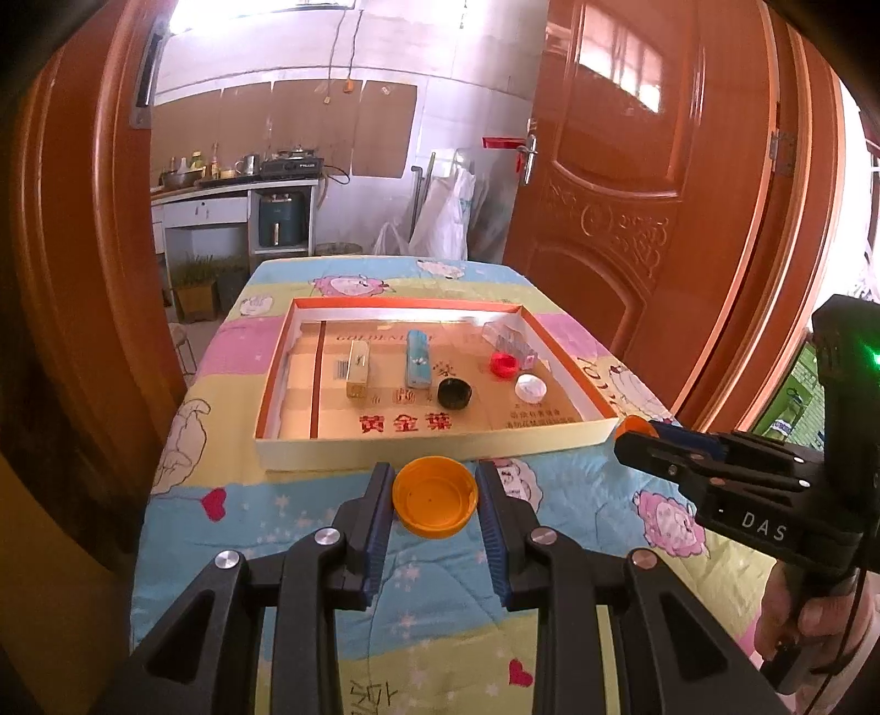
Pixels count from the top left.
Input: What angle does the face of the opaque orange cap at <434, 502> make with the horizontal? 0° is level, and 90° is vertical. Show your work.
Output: Normal (right, down, forward): (0.09, -0.62, -0.78)
Up: (0.16, -0.83, -0.53)
Result: 19 degrees
